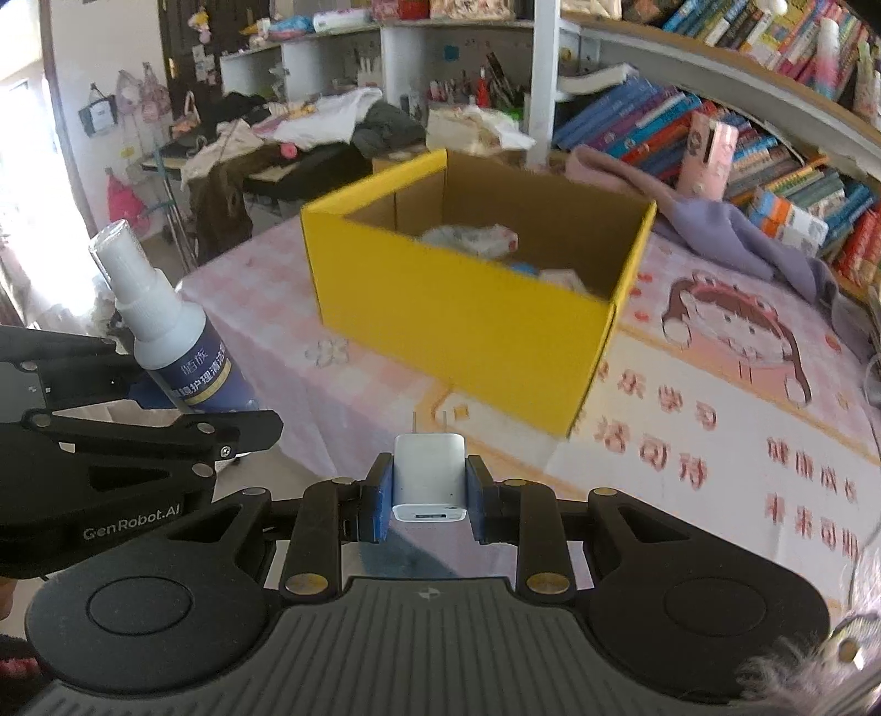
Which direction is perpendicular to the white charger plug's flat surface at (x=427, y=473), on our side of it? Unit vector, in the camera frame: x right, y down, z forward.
[-0.01, -0.66, -0.75]
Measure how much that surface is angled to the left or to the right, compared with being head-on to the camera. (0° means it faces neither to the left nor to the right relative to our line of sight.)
left by 2°
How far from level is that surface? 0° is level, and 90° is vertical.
4°
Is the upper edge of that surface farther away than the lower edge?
yes
